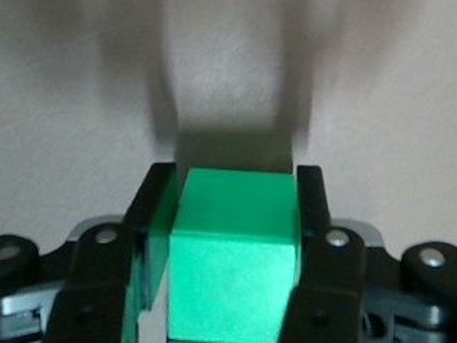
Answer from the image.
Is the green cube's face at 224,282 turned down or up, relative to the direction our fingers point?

down

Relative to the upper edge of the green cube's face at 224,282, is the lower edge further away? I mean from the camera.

yes

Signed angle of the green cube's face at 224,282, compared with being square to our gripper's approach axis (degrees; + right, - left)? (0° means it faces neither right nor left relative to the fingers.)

-3

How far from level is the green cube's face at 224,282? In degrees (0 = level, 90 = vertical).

7 degrees

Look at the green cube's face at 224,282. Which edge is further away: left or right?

the left edge

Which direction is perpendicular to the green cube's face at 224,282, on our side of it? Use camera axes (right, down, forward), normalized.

[-0.12, 0.50, -0.86]

